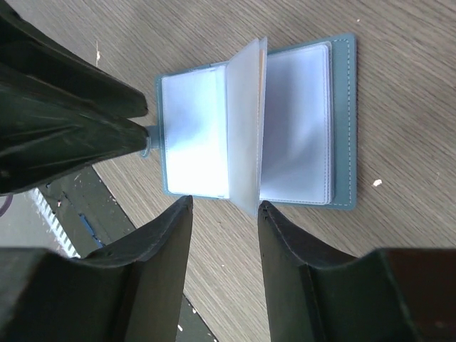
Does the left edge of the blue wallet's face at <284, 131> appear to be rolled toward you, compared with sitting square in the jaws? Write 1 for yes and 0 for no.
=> 0
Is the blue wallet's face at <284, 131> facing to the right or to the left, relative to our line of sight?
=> Left
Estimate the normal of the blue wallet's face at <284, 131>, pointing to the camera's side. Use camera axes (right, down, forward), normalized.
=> x=-0.50, y=0.13, z=-0.86
